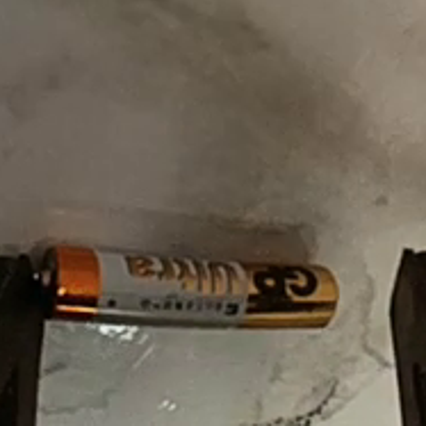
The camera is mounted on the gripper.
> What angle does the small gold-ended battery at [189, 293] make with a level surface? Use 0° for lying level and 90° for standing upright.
4°.
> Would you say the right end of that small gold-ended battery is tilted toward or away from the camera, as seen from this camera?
Away from the camera.
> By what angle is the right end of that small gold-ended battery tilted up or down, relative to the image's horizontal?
4° down.
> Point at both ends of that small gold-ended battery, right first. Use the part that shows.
[338, 299] and [41, 277]
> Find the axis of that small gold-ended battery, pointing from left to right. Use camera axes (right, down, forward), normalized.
(0.93, 0.10, 0.36)
